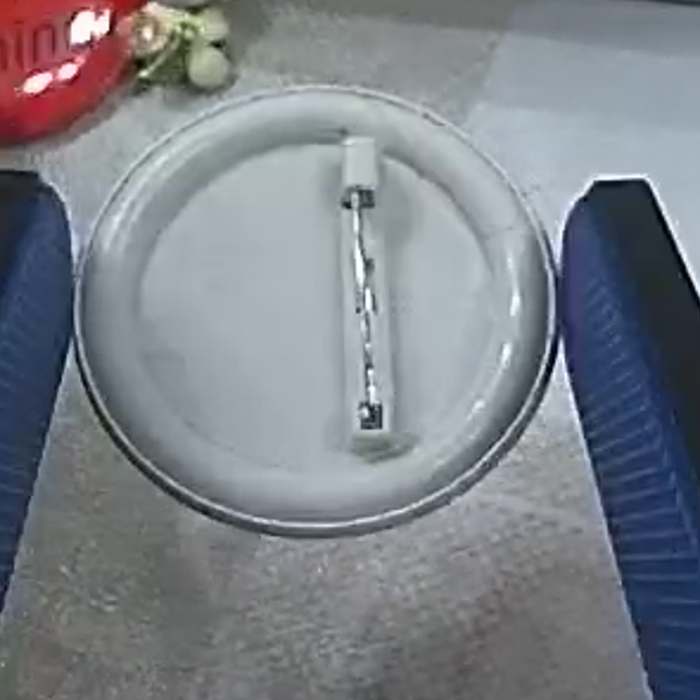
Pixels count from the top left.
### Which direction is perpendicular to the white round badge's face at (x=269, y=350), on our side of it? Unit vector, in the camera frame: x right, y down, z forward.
(0.08, -0.26, -0.96)

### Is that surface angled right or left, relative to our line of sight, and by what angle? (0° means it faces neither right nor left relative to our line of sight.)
right by 2 degrees

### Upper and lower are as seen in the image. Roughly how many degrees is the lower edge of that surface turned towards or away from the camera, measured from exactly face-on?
towards the camera by 15 degrees

